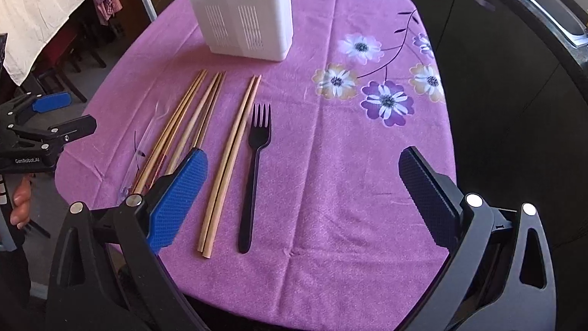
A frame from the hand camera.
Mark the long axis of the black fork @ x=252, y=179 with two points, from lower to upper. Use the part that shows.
x=243, y=253 and x=264, y=103
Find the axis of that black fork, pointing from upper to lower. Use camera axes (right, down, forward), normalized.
(-0.07, 0.93, -0.36)
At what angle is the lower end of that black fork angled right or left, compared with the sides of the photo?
left by 8 degrees
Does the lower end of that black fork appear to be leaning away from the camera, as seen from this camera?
nope
